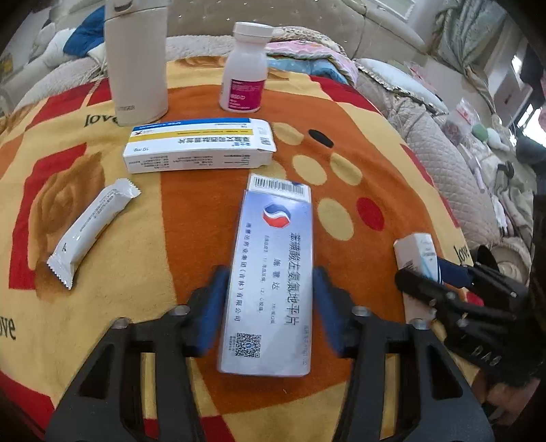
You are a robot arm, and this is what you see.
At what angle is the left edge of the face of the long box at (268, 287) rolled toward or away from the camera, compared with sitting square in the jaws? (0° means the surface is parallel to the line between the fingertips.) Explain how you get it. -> Normal (right, down, forward): x=0.21, y=-0.50, z=-0.84
Line between the fingertips: x=1.00, y=0.01, z=0.03
Result: Toward the camera by 11°
